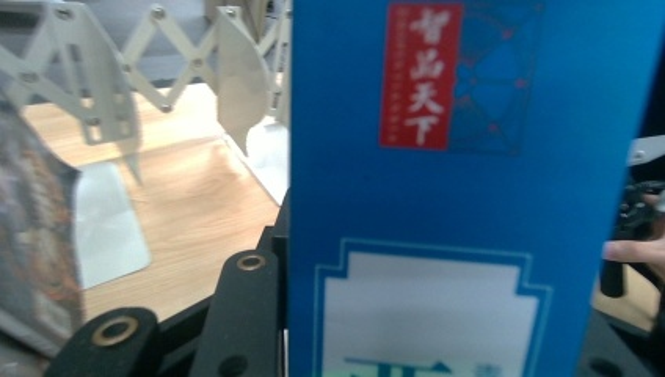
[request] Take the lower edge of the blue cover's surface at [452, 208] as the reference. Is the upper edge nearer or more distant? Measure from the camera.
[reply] Nearer.
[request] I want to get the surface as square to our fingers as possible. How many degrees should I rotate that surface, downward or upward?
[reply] Turn it downward by 1 degree.
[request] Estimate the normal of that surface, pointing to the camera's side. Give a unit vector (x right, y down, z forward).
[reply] [-0.15, 0.28, -0.95]
